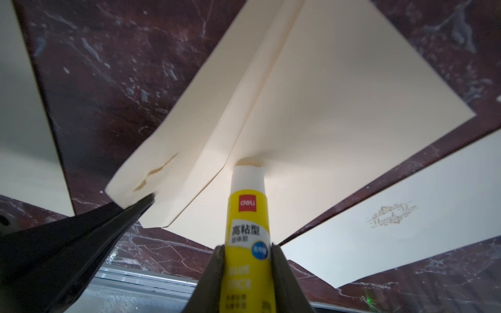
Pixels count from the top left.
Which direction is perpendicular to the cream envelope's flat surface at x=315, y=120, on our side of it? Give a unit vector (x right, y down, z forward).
[-0.07, 0.60, -0.79]
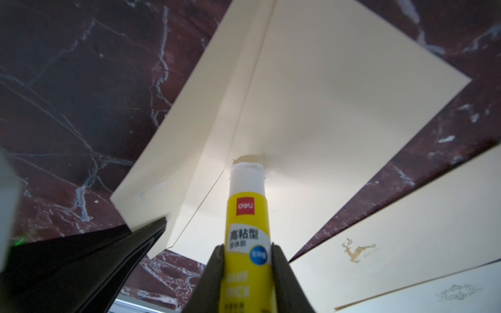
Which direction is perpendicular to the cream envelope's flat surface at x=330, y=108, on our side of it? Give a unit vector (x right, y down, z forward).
[-0.06, 0.48, -0.87]
